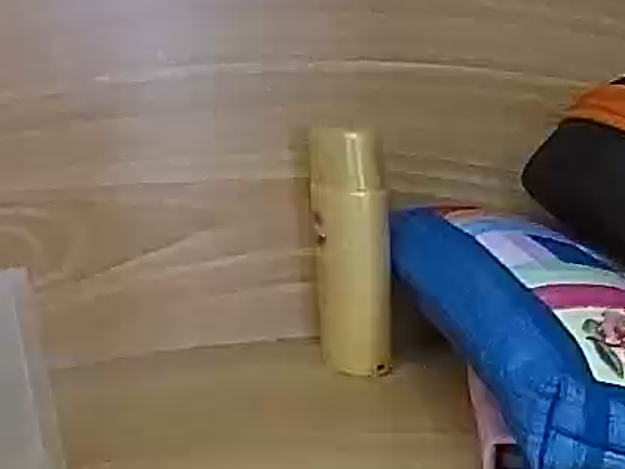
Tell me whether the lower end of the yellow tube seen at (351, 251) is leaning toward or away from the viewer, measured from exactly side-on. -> away from the viewer
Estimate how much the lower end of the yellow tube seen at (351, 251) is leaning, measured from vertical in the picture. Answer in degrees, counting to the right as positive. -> 4
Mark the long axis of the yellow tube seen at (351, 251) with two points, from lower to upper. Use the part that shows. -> (358, 377) and (340, 127)
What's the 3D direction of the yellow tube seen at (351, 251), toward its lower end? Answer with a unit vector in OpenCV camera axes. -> (0.06, 0.97, 0.23)
